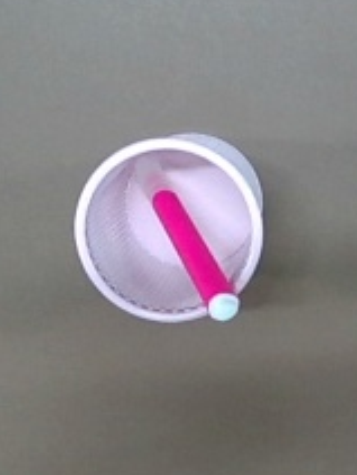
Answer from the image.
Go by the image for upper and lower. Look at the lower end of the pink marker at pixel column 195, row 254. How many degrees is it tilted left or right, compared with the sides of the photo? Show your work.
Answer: Ends: lower column 232, row 318; upper column 158, row 191
Result: 30° right
